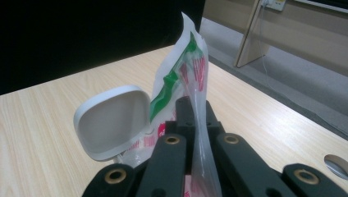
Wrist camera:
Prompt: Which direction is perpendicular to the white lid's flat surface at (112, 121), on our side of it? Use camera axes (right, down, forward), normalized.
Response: x=0.65, y=0.53, z=-0.54

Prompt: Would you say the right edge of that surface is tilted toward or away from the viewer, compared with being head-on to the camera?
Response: away from the viewer

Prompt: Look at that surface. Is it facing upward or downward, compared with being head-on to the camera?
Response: downward

